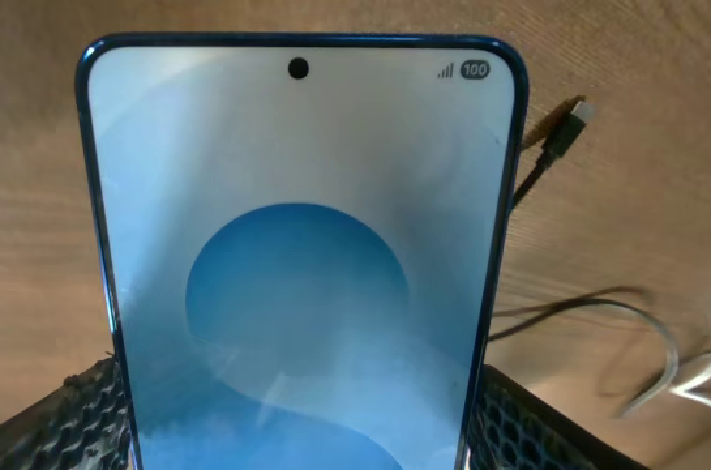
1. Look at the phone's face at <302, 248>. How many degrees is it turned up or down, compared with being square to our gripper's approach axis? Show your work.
Normal (right, down, forward): [0.10, 0.29, -0.95]
Fingers: [-0.10, -0.44, 0.89]
Result: 9 deg up.
